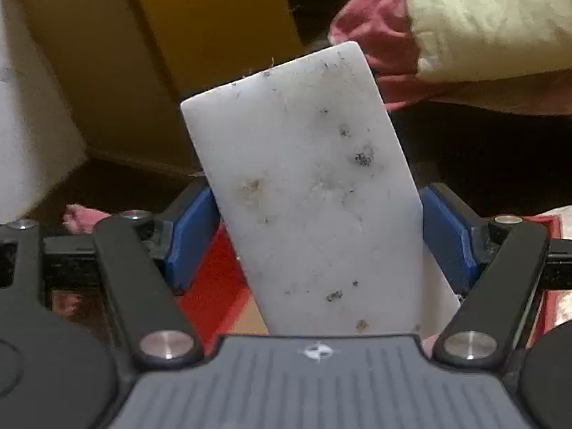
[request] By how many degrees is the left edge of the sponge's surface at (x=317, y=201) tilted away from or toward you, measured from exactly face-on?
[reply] Toward me by 6°
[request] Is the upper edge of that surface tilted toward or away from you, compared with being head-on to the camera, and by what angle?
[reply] Toward me by 5°
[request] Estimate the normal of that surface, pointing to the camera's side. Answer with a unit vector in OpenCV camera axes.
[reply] [0.04, 0.11, -0.99]
